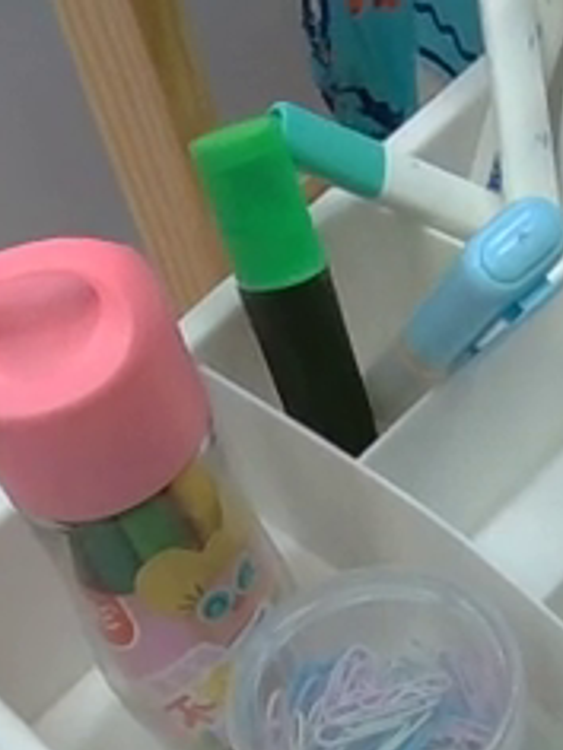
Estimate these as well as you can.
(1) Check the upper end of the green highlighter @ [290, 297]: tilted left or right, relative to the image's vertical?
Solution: left
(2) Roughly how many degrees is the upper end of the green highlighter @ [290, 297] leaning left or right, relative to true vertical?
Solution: left by 5 deg
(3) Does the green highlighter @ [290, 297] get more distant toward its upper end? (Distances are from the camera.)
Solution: no
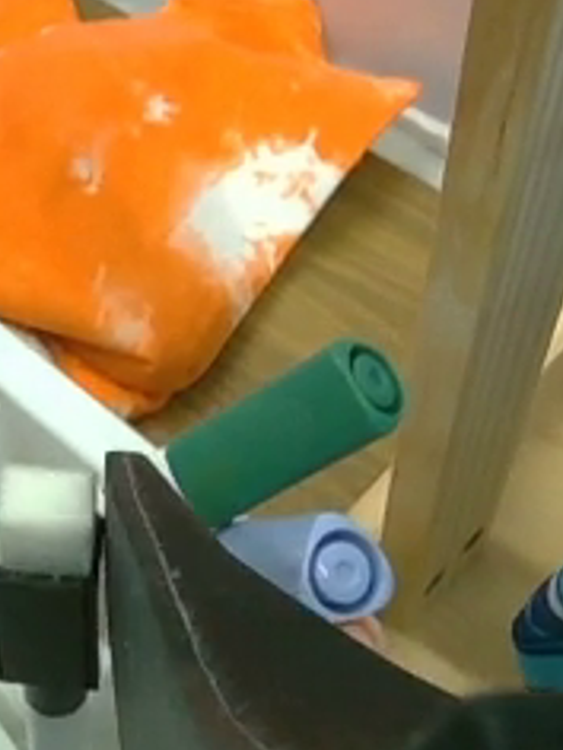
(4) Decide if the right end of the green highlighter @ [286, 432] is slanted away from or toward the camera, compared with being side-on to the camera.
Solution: toward the camera
